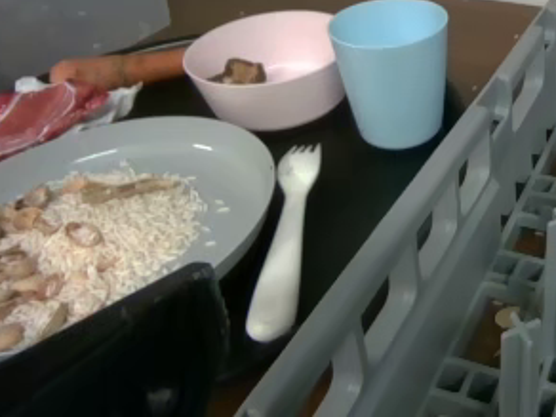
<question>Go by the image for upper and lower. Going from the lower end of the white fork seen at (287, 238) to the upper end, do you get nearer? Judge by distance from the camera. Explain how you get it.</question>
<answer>Ends: upper (305, 143); lower (269, 342)
Axis, lower to upper (right, down, forward): [0.11, -0.67, 0.74]
Result: no</answer>
